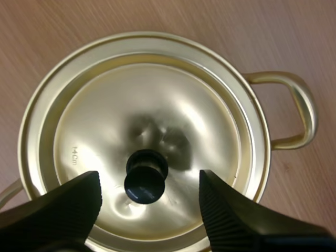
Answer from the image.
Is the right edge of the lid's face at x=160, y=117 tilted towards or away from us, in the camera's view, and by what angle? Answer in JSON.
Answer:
{"direction": "towards", "degrees": 3}
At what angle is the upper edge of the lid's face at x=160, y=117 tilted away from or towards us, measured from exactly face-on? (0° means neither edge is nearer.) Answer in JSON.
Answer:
{"direction": "towards", "degrees": 7}
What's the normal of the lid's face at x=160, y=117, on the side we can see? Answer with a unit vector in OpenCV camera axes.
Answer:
[-0.02, 0.17, -0.99]
